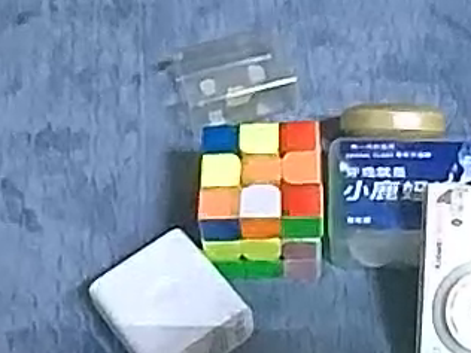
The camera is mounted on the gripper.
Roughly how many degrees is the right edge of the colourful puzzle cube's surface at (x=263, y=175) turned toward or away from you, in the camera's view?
4° toward me.
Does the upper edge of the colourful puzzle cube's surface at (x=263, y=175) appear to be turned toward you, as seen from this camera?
No.
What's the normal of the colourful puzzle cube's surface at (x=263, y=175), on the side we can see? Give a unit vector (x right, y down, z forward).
(-0.09, -0.59, -0.80)
